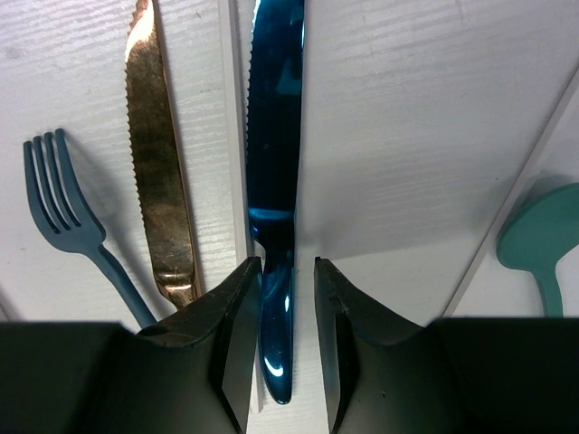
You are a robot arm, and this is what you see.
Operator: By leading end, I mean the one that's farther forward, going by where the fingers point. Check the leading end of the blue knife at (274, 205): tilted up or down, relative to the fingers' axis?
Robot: Up
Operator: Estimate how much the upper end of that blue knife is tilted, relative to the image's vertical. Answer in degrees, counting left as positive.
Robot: 1
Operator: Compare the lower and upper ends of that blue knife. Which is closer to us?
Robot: The upper end
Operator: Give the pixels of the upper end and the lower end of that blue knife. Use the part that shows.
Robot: (271, 0) and (277, 403)
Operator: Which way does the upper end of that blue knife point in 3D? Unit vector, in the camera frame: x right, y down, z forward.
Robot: x=0.00, y=-0.92, z=-0.40
